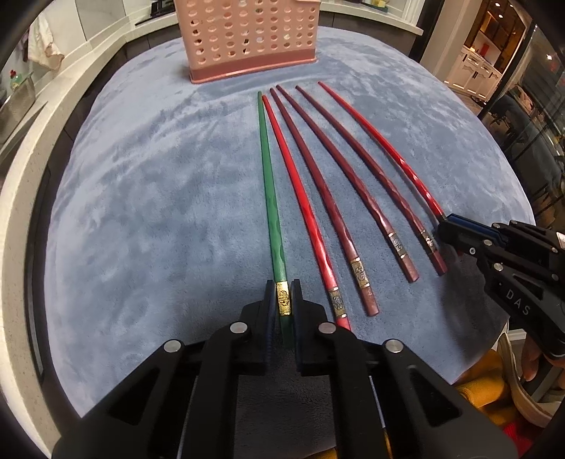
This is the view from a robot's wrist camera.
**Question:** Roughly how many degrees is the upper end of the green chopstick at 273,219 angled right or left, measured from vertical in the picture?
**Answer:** 7 degrees left.

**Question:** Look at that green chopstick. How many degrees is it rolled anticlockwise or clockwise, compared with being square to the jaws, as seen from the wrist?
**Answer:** 9 degrees anticlockwise.

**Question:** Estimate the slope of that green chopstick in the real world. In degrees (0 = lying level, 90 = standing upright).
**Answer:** 2 degrees.

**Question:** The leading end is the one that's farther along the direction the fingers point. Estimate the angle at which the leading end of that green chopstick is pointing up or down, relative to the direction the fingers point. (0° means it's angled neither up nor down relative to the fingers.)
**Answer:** 51 degrees up.

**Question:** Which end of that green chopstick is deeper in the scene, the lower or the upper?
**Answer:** The upper end.

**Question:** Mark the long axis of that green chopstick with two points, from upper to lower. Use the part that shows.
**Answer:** 258,91 and 289,348

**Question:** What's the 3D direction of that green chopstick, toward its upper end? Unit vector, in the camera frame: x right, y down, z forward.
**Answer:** x=-0.13, y=-0.91, z=0.40

